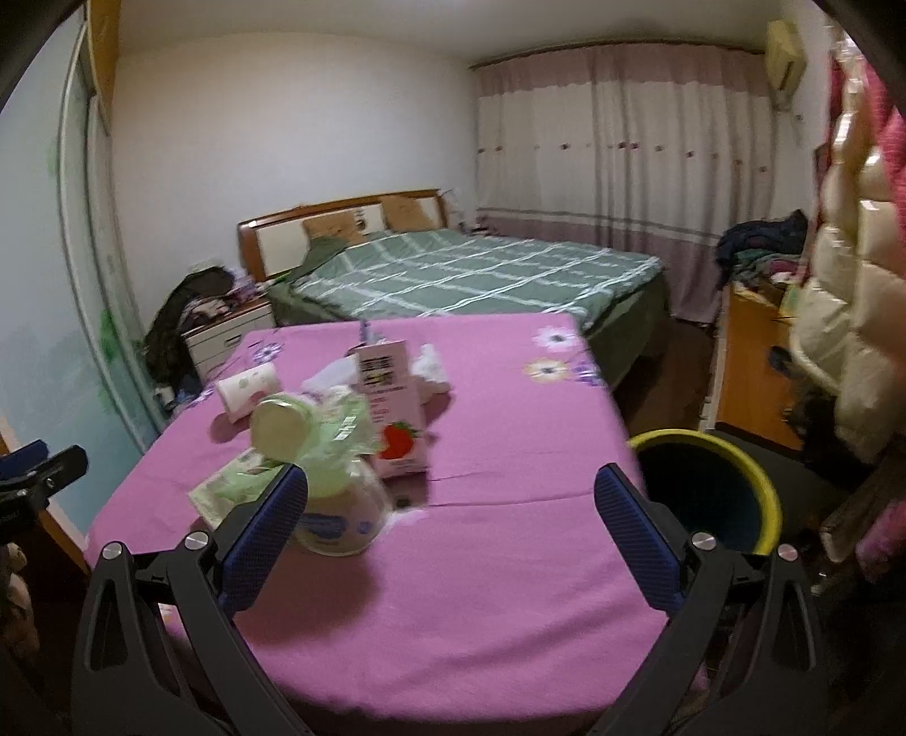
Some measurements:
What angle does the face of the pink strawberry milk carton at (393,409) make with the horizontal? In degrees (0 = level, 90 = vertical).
40°
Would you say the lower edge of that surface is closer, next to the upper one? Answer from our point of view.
yes
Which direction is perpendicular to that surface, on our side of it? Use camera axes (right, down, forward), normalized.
x=0.11, y=-0.37, z=-0.92
